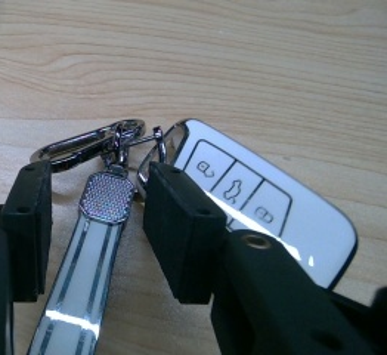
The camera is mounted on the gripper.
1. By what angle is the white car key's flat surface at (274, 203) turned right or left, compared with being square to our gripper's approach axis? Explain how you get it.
Normal (right, down, forward): [0.23, -0.42, -0.88]
Fingers: [-0.34, -0.31, 0.89]
Result: 8 deg left
